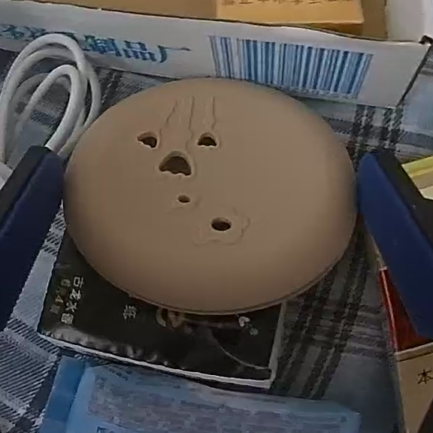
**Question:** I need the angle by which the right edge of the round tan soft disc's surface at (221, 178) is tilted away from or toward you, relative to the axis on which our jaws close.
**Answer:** 3° toward

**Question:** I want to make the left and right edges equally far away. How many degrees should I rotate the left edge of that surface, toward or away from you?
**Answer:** turn it 1° toward me

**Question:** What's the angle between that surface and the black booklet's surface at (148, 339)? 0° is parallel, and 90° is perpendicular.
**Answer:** 14°

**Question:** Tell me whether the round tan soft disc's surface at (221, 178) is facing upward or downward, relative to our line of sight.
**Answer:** up

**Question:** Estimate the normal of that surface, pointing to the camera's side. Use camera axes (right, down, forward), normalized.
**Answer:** (-0.03, -0.48, -0.88)

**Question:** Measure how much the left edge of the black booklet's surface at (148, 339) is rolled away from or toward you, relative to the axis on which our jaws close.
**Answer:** 6° away

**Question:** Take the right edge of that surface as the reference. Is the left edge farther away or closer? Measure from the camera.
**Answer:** farther away

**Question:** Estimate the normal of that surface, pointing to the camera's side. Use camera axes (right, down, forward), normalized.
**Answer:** (-0.08, -0.26, -0.96)

